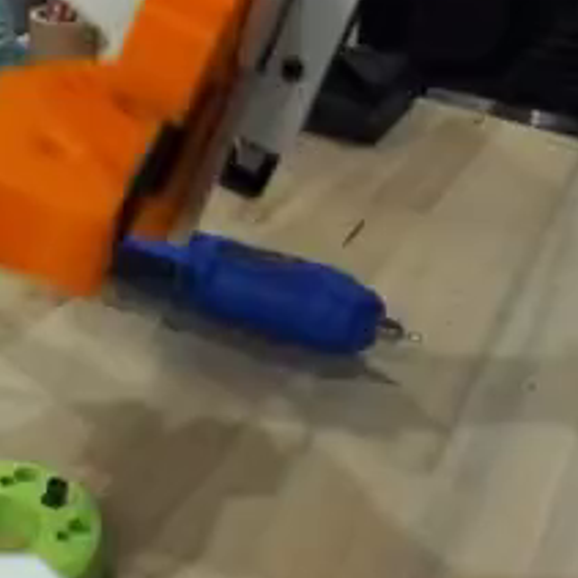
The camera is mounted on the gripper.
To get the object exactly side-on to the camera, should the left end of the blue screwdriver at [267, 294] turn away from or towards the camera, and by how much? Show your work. Ends: left [115, 253]; right [418, 335]
Axis, right to left (right, down, forward): x=-0.94, y=-0.25, z=0.24
Result: Turn it towards the camera by 15°.
